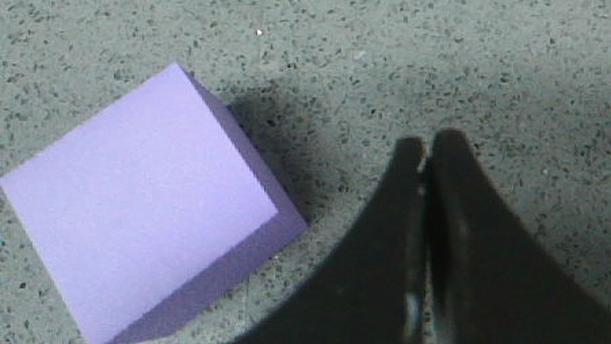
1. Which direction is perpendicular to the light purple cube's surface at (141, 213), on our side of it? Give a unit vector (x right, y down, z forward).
x=-0.15, y=-0.13, z=-0.98
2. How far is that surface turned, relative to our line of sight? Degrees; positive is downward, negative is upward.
-6
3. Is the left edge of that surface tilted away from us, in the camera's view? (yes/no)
yes
